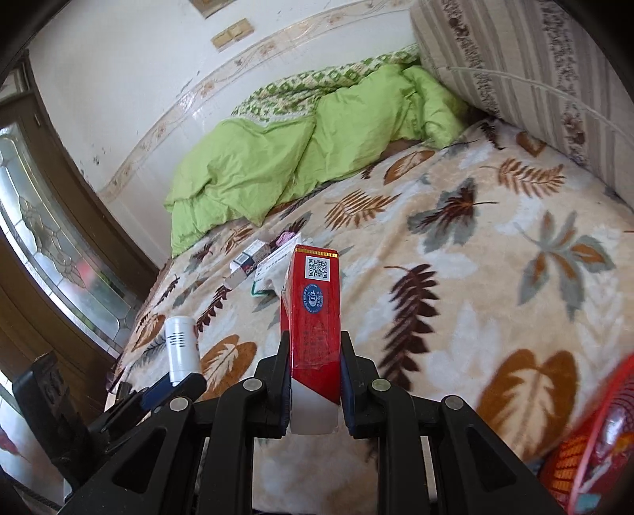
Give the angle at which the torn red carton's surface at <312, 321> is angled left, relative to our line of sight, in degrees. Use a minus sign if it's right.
-12
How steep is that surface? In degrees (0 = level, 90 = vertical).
48 degrees
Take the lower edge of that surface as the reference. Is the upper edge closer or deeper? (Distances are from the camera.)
deeper
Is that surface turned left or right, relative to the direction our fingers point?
right
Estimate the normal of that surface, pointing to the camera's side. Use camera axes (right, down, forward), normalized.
[0.22, -0.42, -0.88]
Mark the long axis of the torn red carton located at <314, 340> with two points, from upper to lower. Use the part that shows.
<312, 245> and <315, 434>
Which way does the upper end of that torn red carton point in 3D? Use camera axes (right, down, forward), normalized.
[-0.02, -0.92, 0.39]
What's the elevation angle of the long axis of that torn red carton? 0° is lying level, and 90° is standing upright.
28 degrees
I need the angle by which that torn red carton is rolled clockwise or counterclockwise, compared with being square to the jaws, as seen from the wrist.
counterclockwise by 1 degree
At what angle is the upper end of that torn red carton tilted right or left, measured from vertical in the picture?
left by 1 degree
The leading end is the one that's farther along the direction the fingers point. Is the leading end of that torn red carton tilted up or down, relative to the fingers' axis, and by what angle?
up by 56 degrees
